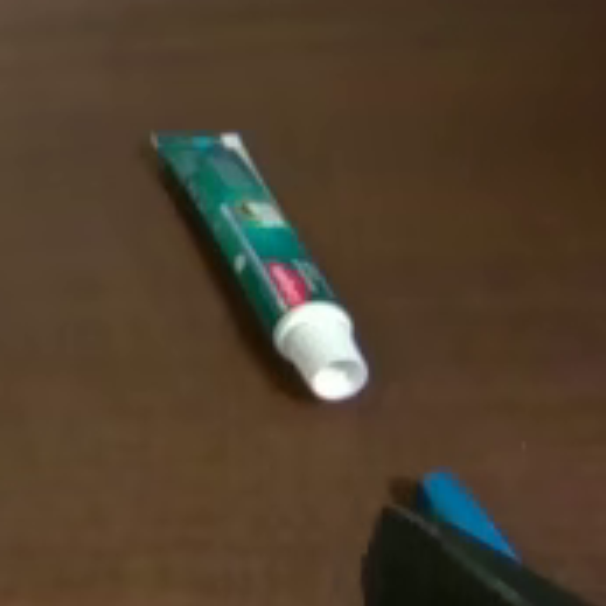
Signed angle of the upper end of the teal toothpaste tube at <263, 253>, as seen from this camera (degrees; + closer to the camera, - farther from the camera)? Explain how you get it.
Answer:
Ends: upper <180, 120>; lower <351, 396>
Axis, lower to upper (right, down, forward): (-0.33, -0.59, 0.74)
Result: -51
